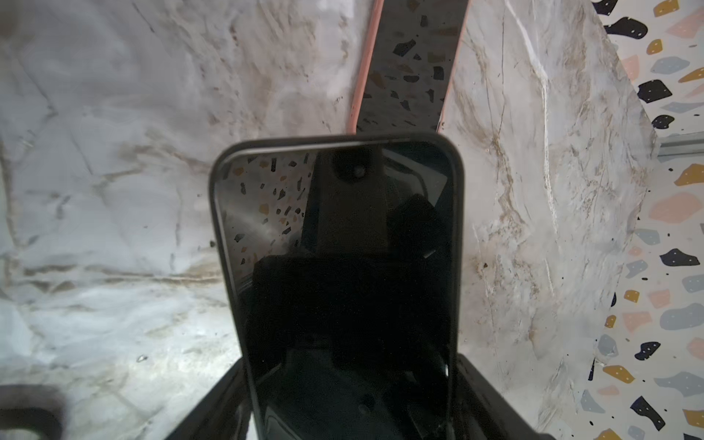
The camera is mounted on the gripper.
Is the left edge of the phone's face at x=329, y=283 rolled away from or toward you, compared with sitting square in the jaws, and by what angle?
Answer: 3° away
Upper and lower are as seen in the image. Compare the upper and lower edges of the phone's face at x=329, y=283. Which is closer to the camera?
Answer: upper
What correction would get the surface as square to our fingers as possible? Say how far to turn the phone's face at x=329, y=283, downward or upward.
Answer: turn it 13° down
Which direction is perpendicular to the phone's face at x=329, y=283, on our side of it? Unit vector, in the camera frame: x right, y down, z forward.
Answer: (-0.02, 0.20, -0.98)
